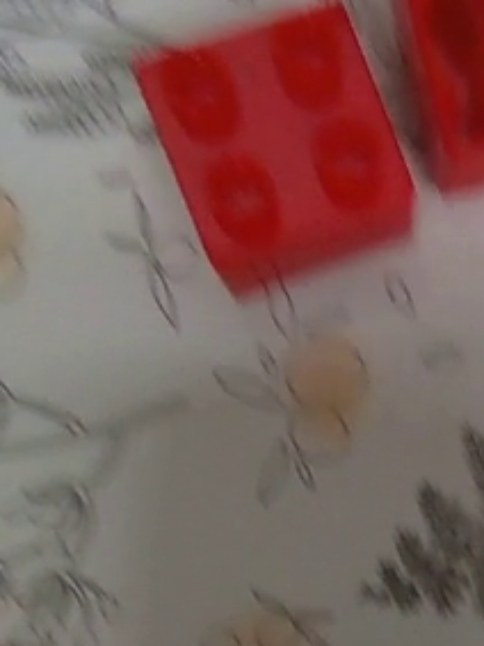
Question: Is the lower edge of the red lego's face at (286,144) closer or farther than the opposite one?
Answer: Closer

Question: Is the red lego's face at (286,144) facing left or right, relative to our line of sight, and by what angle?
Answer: Left by 5°

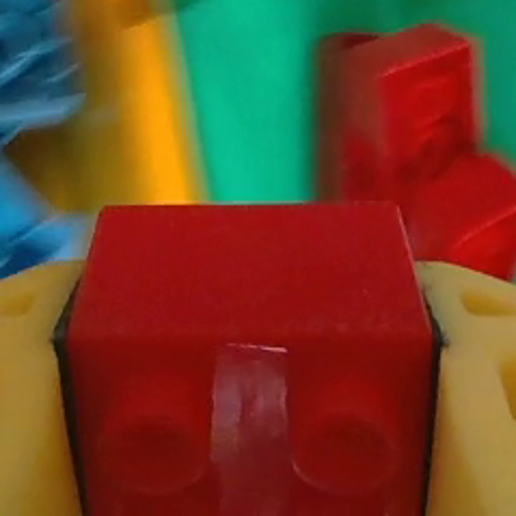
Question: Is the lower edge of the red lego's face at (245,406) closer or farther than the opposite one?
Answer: Farther

